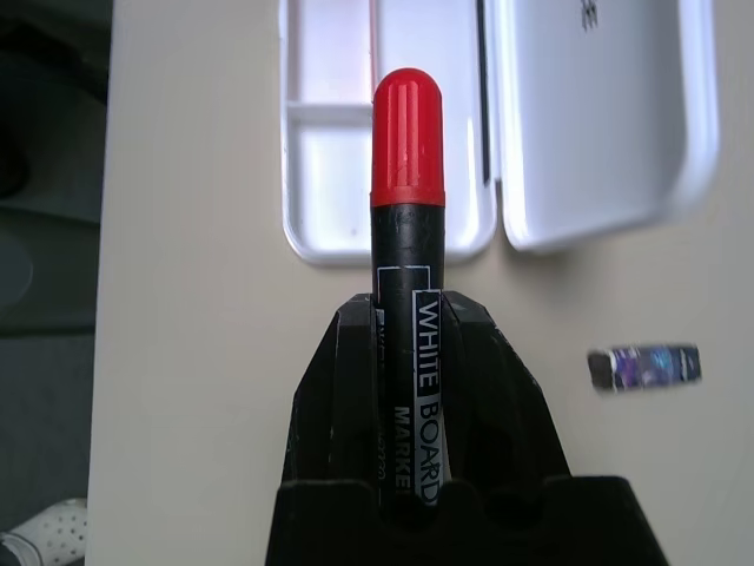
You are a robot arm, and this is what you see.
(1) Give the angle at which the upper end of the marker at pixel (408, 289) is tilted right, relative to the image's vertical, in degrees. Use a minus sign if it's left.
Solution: -2
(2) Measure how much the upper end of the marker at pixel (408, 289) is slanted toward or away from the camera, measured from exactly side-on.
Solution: Away from the camera by 4°
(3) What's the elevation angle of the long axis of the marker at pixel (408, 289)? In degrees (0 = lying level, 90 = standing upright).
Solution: 0°
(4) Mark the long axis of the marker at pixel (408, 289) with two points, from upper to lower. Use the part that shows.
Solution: (400, 69) and (414, 512)
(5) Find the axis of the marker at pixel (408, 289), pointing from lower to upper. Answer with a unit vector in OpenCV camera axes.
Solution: (-0.03, -1.00, 0.07)
